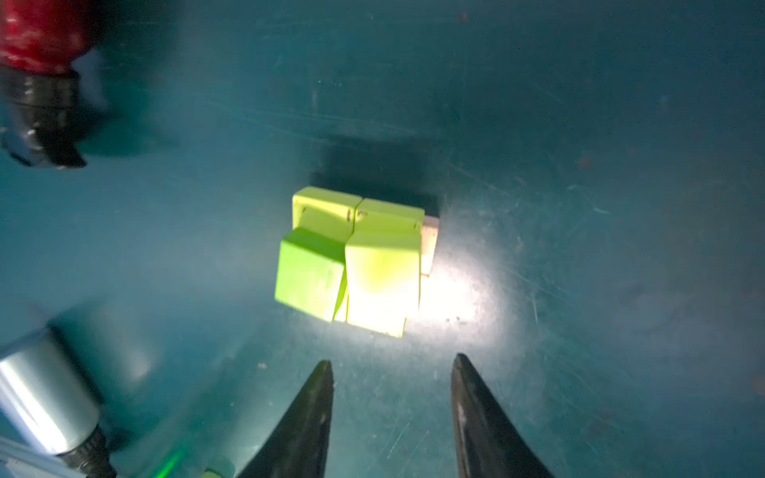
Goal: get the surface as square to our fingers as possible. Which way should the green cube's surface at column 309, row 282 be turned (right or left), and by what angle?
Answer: turn it 11 degrees right
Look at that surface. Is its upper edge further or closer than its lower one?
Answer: closer
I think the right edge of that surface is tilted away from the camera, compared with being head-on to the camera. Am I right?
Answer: no
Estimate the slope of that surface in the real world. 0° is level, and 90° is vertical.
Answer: 4 degrees
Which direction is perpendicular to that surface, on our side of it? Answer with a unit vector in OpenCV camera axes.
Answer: (-0.19, 0.36, -0.91)
